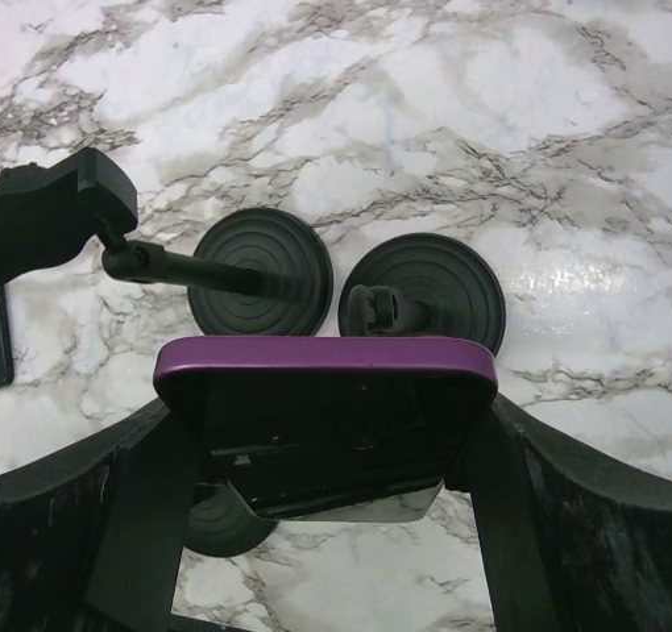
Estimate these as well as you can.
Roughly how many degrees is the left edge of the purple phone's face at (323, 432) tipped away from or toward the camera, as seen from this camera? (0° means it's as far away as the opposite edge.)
4 degrees away from the camera
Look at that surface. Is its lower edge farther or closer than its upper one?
Farther
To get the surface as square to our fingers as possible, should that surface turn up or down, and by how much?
Turn it 6 degrees up
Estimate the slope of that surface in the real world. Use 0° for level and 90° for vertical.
58 degrees
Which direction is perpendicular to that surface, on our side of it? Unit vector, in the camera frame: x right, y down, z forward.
x=-0.02, y=0.82, z=-0.57
